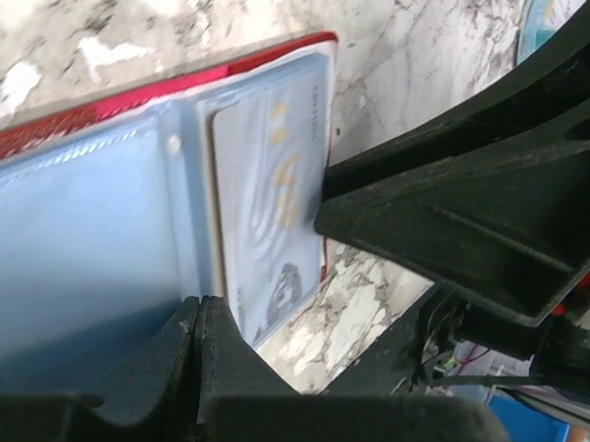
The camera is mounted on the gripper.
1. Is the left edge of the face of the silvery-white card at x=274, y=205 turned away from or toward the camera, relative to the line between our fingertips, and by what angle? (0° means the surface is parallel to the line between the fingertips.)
Toward the camera by 48 degrees
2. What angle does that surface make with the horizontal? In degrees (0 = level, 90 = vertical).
1 degree
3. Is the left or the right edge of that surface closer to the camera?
The left edge
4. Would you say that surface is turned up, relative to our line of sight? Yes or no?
No
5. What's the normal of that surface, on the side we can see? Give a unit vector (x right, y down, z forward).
(0.83, 0.24, -0.50)
